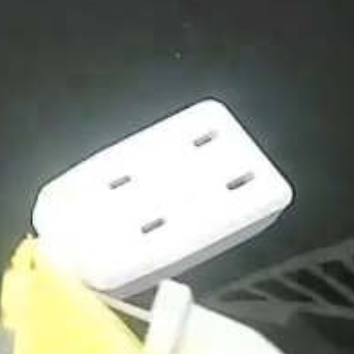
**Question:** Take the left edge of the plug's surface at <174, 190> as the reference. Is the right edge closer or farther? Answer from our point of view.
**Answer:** Farther

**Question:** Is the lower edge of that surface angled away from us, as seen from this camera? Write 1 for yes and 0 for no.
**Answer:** 0

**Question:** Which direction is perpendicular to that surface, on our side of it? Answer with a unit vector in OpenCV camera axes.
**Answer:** x=0.23, y=-0.42, z=-0.88

